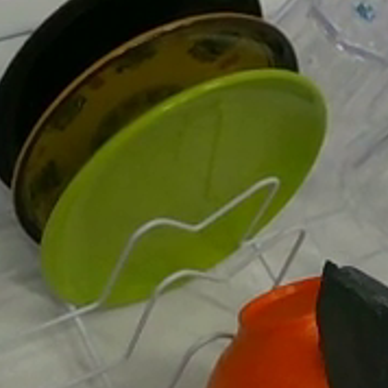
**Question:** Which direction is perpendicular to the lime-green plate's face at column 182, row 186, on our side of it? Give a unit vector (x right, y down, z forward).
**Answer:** [0.54, 0.69, -0.49]

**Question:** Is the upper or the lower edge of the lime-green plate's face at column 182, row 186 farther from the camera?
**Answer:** the lower edge

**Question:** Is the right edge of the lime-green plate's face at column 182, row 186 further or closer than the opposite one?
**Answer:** further

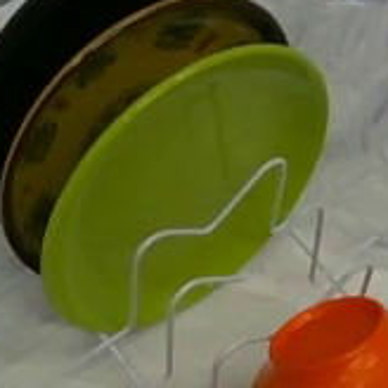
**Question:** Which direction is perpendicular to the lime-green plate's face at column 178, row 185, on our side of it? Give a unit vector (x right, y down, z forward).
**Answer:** [0.62, 0.56, -0.55]

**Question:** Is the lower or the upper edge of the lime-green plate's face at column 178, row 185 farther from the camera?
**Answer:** the lower edge

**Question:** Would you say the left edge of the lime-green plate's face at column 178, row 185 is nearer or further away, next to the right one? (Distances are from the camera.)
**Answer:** nearer

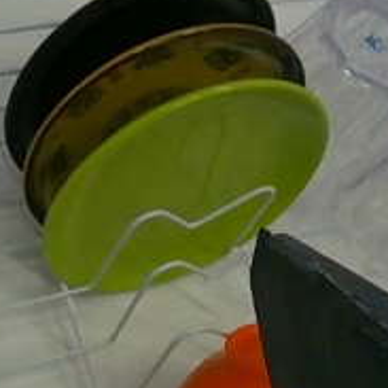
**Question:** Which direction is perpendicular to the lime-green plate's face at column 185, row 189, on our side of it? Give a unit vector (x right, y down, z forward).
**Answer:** [0.49, 0.71, -0.51]

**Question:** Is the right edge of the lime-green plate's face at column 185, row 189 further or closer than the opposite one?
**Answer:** further

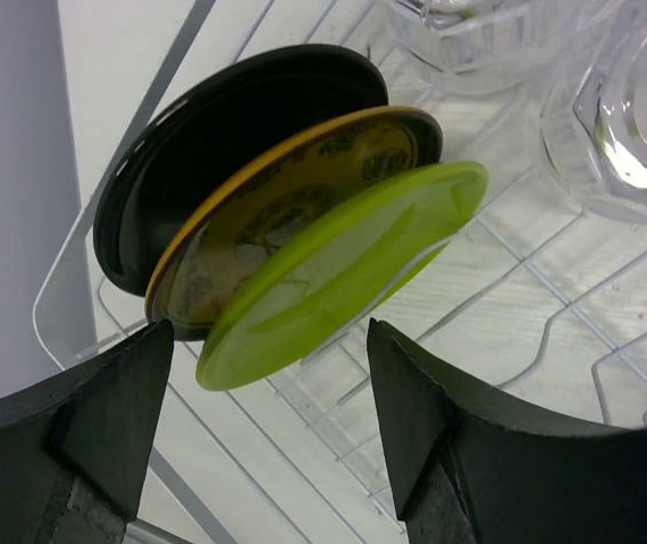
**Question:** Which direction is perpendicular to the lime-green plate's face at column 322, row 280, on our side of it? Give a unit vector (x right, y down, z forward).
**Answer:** [0.51, 0.75, -0.43]

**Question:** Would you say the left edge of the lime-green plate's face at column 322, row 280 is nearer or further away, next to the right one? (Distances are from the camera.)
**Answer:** nearer

